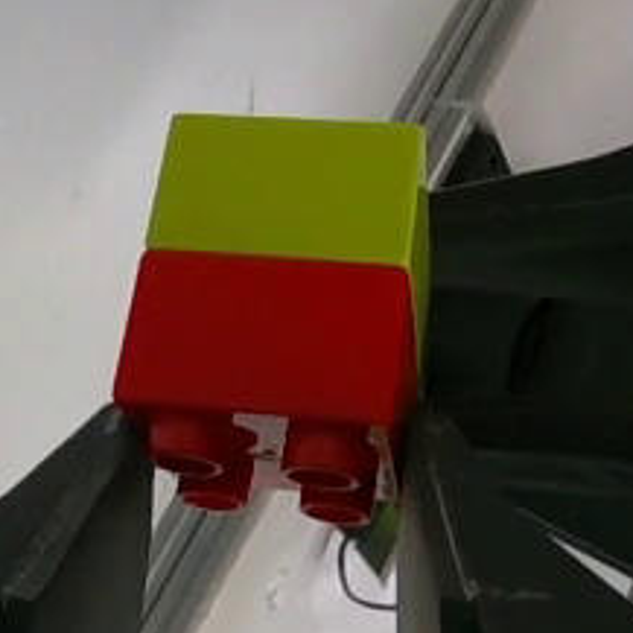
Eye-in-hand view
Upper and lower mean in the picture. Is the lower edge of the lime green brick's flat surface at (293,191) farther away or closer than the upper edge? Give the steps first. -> Normal (right, down, forward): x=-0.06, y=-0.35, z=-0.94
Result: closer
